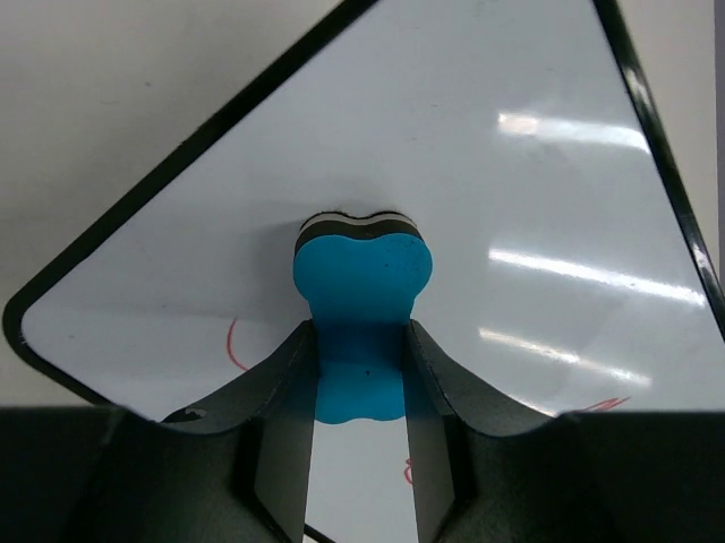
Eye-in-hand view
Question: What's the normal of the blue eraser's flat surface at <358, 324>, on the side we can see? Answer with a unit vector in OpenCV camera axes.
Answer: x=0.03, y=0.43, z=-0.90

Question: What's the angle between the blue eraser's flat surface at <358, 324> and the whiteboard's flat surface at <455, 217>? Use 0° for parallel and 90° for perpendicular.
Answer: 5°

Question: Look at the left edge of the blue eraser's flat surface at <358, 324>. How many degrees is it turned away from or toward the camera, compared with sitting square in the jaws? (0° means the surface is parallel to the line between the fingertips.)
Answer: 3° toward

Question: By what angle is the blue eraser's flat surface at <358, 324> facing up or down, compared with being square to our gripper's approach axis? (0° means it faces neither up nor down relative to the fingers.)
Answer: 25° up

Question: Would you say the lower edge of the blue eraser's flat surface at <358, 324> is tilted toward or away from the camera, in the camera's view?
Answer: away

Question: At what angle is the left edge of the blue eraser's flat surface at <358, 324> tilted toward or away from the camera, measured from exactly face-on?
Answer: 2° toward

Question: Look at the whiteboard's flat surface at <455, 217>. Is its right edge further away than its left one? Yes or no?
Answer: yes

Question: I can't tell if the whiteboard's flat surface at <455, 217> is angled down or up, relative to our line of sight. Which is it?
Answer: down

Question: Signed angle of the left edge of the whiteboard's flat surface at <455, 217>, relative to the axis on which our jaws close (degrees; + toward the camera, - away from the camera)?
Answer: 5

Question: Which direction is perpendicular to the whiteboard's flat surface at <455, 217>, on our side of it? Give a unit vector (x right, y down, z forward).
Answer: x=0.08, y=0.48, z=-0.87

